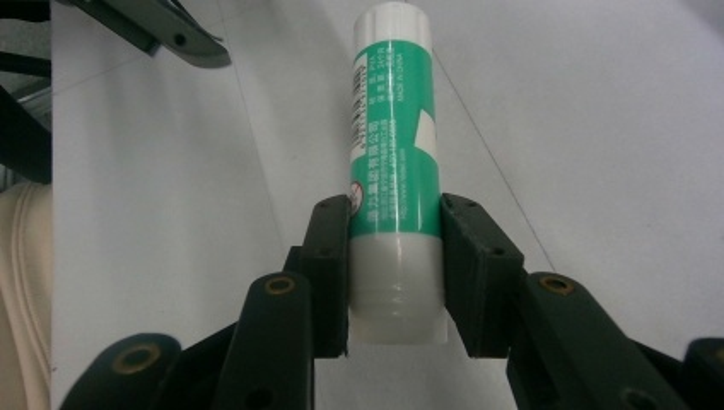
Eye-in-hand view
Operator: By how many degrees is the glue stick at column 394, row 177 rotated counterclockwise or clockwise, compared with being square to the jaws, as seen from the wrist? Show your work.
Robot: Ends: upper column 388, row 2; lower column 400, row 342
Axis, lower to upper (right, down, forward): (-0.01, -0.96, 0.27)
Fingers: (-0.01, -0.31, 0.95)
Result: 1° CCW
